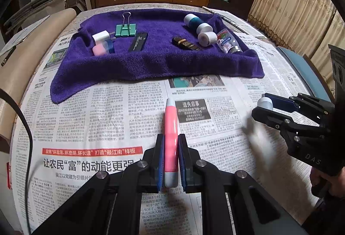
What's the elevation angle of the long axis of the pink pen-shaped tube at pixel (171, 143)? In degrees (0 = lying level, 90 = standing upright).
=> 2°.
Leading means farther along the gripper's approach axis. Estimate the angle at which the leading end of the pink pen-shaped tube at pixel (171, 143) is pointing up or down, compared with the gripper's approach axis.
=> Up by 44°.
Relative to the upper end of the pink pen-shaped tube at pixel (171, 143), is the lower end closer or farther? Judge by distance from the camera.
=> Closer.
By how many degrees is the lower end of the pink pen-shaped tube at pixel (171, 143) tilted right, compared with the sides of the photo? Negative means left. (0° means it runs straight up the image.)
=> 1
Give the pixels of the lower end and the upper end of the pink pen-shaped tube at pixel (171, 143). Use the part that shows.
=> (172, 188) and (170, 98)
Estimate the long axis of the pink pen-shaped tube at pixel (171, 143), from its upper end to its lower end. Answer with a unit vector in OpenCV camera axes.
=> x=0.02, y=0.91, z=-0.42
